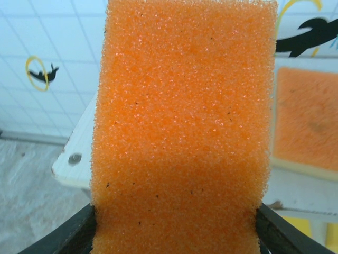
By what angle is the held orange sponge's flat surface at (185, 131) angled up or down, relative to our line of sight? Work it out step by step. Normal (right, down, forward): [-0.05, -0.09, -0.99]
Result: up by 4°
